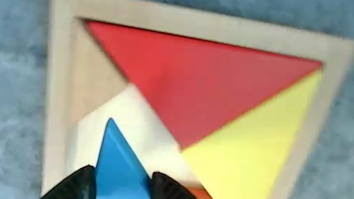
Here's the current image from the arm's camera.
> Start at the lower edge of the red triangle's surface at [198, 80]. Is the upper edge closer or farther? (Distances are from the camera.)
closer
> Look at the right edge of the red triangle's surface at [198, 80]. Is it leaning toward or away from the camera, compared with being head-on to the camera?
away from the camera
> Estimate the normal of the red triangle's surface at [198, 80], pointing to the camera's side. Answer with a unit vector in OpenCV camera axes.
[0.13, 0.34, -0.93]
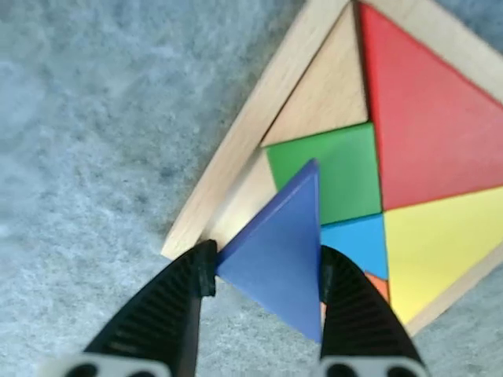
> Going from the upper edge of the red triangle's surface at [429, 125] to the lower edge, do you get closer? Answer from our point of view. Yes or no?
no
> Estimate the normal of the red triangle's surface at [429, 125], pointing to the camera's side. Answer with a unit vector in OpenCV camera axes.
[0.04, 0.49, -0.87]
